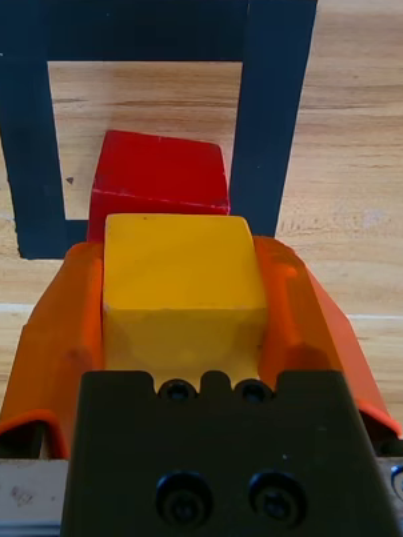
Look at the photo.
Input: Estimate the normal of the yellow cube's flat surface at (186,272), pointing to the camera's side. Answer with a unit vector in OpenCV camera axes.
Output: (0.11, -0.66, -0.74)
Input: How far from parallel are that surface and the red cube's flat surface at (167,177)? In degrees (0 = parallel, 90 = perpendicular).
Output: 11°
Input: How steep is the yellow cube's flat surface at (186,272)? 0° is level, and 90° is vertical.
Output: 82°
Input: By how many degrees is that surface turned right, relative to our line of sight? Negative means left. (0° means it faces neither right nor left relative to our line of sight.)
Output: 6
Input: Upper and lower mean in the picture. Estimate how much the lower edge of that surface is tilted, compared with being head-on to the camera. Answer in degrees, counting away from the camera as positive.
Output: -41
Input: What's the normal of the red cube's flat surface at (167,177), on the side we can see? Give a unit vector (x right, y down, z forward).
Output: (0.20, -0.76, -0.62)
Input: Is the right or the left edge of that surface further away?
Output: The right edge
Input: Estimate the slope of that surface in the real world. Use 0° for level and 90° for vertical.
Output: 89°
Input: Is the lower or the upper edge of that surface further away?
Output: The upper edge
